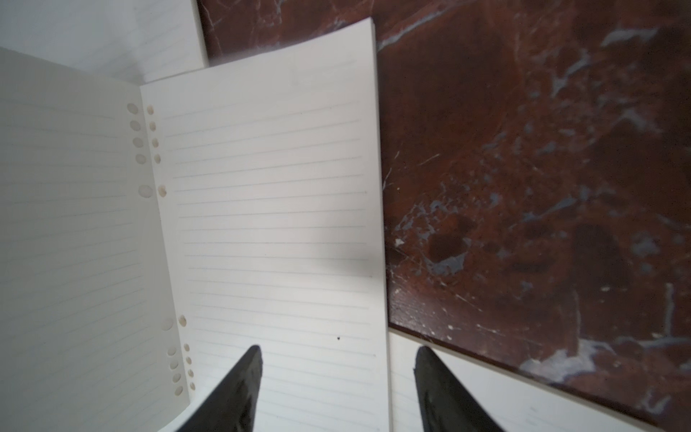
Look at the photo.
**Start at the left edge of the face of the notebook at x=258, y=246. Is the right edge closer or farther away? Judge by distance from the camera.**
Closer.

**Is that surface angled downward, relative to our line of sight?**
Yes.

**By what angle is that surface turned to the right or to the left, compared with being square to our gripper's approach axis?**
18 degrees left.

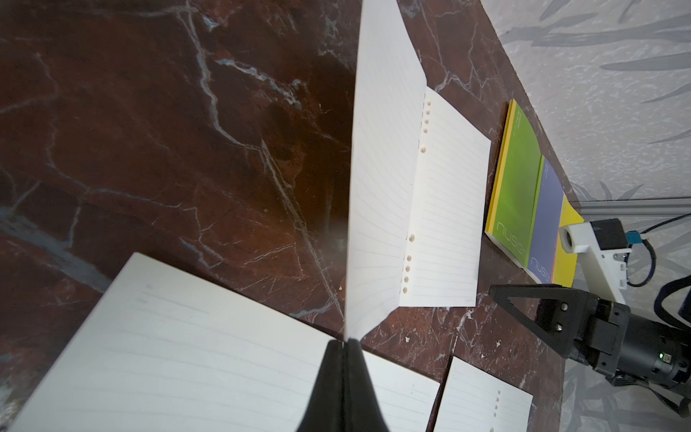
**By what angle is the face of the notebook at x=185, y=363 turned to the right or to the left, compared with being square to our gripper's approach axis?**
40 degrees right.

